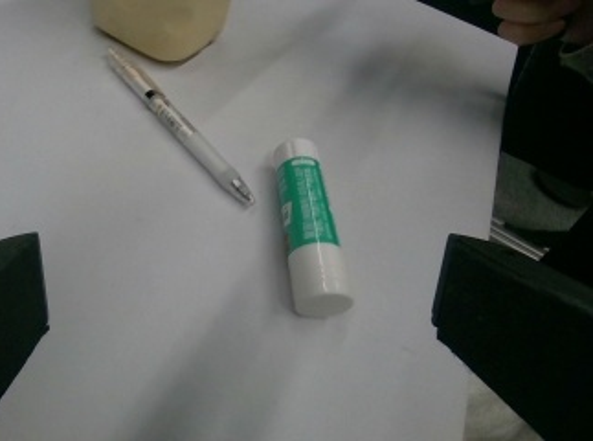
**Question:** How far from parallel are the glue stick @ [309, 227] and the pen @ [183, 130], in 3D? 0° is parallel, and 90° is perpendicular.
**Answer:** 39°

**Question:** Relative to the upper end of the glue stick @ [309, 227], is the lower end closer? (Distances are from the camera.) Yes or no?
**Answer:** yes

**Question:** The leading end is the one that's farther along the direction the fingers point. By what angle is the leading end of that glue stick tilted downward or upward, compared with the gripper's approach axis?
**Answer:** 36° up

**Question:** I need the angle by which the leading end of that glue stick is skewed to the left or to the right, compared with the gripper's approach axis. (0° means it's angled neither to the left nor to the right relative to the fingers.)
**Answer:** 1° right

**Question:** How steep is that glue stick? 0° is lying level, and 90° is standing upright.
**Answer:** 0°

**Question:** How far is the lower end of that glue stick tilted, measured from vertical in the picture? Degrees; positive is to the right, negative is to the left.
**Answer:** 10

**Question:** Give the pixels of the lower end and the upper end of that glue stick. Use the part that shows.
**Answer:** [325, 317] and [293, 139]

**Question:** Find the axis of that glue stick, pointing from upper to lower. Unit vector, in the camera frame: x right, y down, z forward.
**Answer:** [0.12, 0.81, -0.58]

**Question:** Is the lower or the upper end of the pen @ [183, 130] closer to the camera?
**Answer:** lower

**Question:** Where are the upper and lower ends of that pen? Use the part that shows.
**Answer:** [109, 50] and [251, 203]

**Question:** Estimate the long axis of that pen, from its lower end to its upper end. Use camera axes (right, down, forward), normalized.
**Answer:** [-0.67, -0.71, 0.22]

